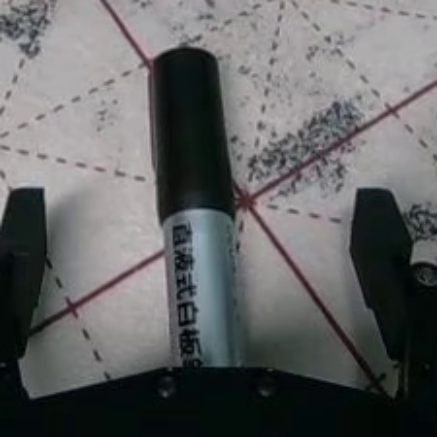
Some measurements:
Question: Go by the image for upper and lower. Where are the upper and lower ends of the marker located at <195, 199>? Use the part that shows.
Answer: <183, 47> and <207, 368>

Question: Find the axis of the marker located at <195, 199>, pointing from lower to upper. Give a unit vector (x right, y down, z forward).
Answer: x=-0.08, y=-0.93, z=0.36

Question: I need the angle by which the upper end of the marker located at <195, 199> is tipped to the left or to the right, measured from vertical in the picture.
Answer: To the left by 4 deg

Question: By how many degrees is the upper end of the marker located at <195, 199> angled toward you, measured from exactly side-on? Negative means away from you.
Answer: -23

